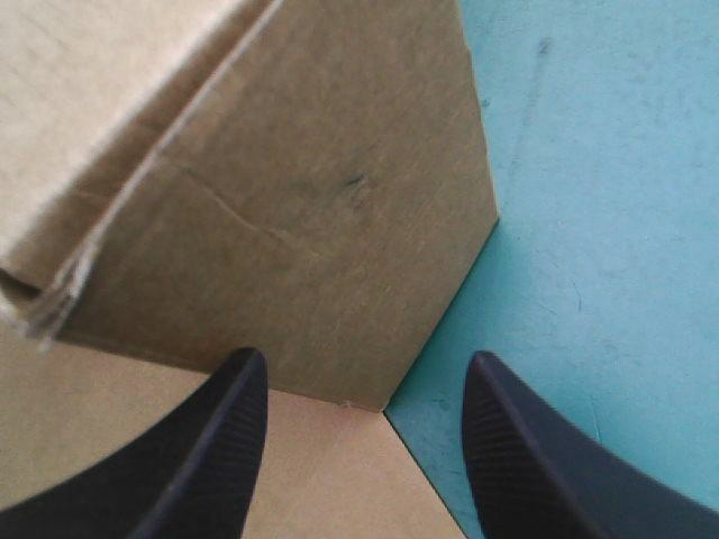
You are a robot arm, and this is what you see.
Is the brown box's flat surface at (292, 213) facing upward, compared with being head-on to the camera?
no

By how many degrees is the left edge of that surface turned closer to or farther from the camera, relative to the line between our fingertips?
closer by 48 deg

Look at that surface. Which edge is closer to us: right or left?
left

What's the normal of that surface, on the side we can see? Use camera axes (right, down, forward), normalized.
x=0.74, y=0.54, z=-0.41

